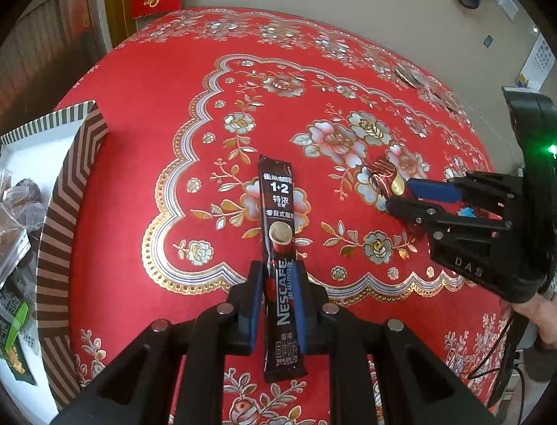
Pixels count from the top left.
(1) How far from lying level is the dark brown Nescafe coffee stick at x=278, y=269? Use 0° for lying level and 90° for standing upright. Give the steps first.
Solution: Ends: upper x=274, y=155; lower x=282, y=382
Axis, lower to upper (right, down, forward): [-0.04, -0.94, 0.35]
Up: [0.21, -0.37, -0.90]
Result: 1°
